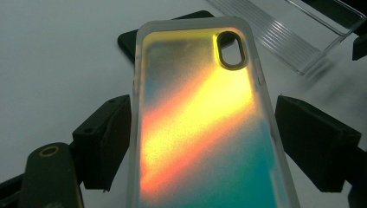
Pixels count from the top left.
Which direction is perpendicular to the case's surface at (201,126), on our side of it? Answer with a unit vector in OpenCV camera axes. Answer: (-0.03, -0.41, -0.91)
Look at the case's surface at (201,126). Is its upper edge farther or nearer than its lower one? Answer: farther
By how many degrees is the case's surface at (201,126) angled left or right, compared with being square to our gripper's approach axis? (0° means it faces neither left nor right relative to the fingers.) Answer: left by 2°
